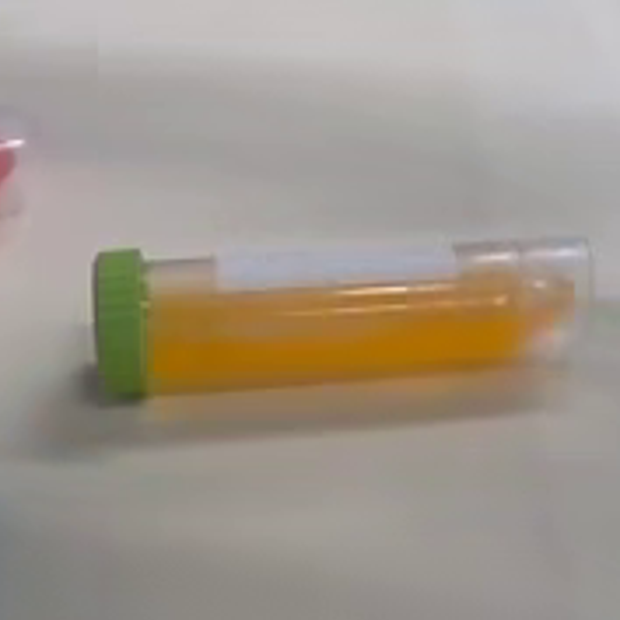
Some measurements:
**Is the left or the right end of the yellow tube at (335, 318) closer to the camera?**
Left.

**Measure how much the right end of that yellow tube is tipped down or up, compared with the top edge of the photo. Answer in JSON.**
{"direction": "up", "degrees": 3}

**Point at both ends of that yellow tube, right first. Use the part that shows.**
(589, 303) and (95, 332)

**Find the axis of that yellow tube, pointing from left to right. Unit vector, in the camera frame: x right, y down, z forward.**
x=0.99, y=-0.04, z=0.12

